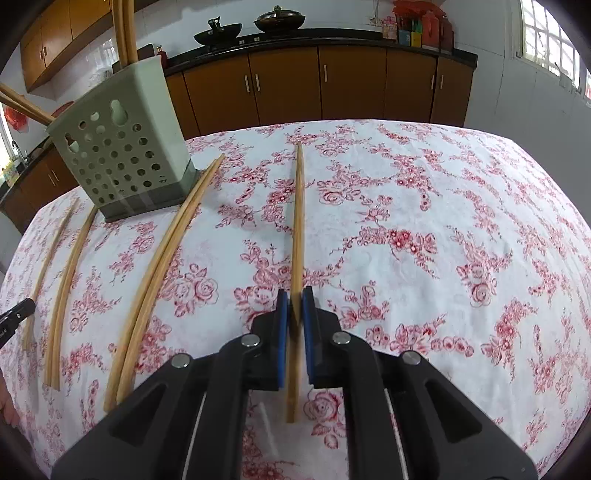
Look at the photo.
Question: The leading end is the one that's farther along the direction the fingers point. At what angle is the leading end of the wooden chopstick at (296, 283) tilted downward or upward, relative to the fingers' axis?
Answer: 36° upward.

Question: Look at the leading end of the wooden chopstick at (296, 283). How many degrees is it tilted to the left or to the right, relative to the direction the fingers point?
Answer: 2° to the right.

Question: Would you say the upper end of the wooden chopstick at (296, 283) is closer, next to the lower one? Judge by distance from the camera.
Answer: No.

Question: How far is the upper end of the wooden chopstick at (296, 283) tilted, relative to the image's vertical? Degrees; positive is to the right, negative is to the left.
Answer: 2

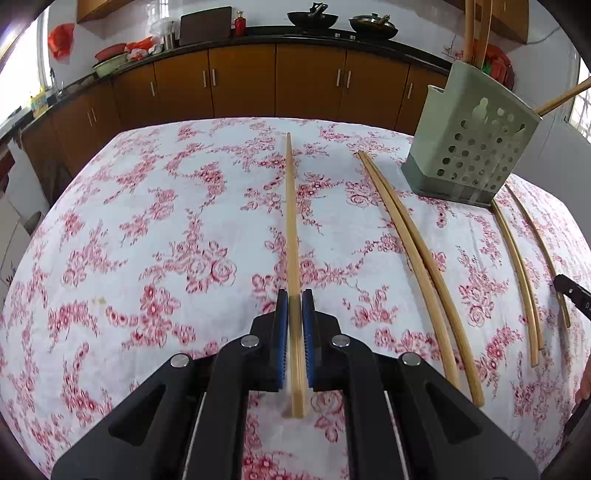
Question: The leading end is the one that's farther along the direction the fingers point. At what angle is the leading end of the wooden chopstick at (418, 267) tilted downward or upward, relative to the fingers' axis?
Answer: 37° upward.

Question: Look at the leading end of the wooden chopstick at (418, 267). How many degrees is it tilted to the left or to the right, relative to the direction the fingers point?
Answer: 7° to the left.

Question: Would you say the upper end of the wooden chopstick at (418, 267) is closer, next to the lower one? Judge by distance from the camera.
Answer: No.

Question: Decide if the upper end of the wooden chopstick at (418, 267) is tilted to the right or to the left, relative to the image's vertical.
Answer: To the left.

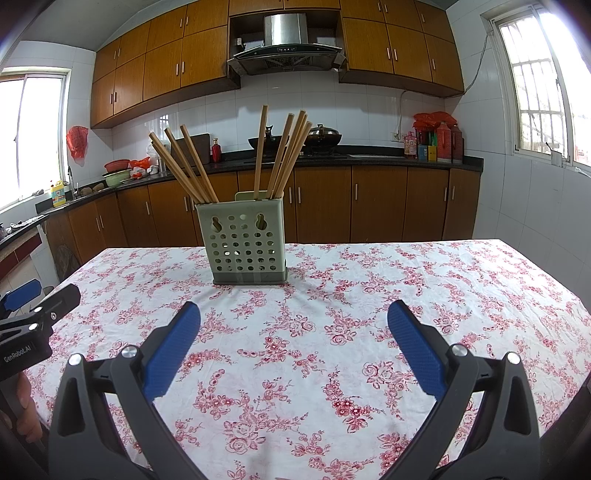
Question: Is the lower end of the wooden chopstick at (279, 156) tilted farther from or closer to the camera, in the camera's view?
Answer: Farther from the camera.

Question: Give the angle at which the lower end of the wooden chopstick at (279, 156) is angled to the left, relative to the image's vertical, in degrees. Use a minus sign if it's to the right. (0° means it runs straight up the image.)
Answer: 16

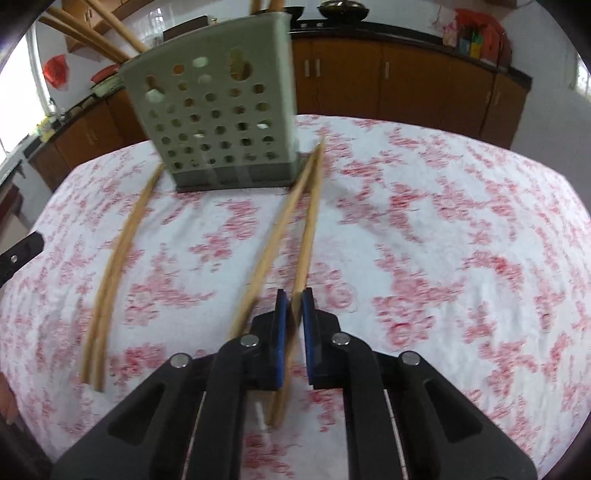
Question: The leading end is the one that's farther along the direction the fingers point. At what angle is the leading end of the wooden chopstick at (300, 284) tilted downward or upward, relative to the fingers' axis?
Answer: 40° upward.

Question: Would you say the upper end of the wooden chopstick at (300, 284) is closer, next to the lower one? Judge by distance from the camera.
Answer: No.

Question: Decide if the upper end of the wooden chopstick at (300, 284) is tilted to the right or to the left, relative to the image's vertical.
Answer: To the right.

